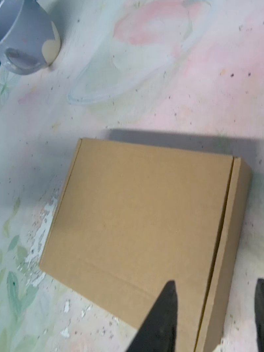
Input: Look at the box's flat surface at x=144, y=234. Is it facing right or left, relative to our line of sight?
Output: left
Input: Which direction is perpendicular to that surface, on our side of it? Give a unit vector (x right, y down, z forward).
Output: x=-0.67, y=-0.23, z=-0.71
